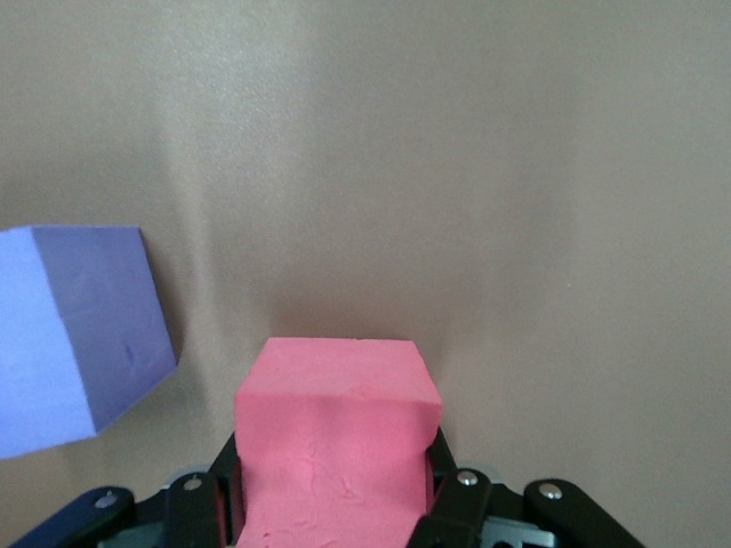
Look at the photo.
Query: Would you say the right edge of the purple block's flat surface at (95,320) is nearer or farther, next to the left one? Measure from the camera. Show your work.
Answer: Normal (right, down, forward): (0.98, -0.22, 0.01)
Result: Farther
